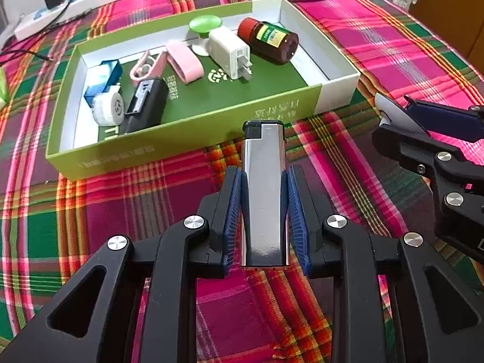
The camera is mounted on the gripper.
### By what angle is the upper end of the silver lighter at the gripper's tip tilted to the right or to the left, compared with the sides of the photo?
1° to the left

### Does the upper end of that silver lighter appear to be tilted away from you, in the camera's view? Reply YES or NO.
YES

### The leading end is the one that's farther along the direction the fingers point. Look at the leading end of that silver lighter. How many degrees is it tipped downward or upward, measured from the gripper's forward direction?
39° upward

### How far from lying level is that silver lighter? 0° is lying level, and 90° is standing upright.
7°

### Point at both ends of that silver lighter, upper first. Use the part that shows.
column 263, row 120 and column 266, row 268

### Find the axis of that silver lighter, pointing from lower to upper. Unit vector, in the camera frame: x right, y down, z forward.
x=0.02, y=-0.95, z=0.32

